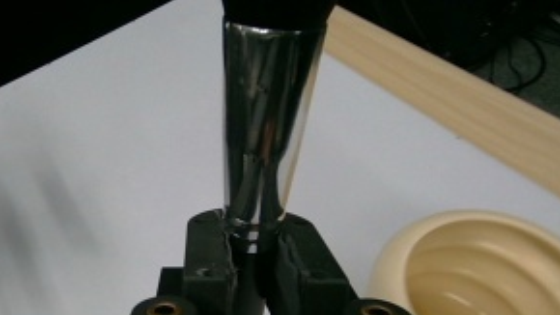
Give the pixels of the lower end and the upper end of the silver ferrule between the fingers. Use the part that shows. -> (248, 252) and (276, 25)
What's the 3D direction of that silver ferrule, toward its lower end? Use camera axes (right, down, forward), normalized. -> x=-0.12, y=0.84, z=0.53
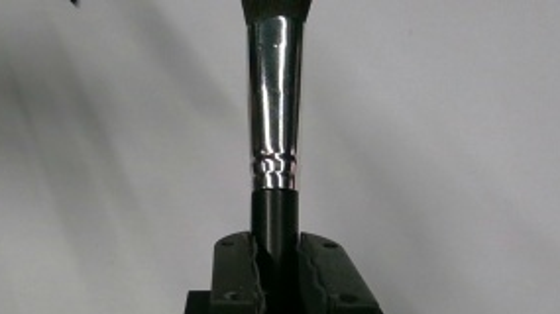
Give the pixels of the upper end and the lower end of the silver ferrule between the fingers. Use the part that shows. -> (274, 17) and (273, 189)
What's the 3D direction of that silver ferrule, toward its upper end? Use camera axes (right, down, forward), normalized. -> x=0.00, y=-1.00, z=0.09
